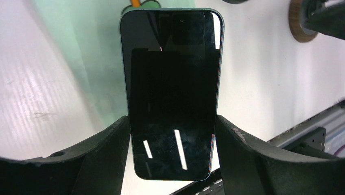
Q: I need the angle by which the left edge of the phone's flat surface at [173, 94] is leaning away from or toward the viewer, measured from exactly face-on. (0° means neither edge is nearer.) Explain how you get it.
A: Normal (right, down, forward): [-0.02, 0.31, -0.95]
Result: away from the viewer by 1°
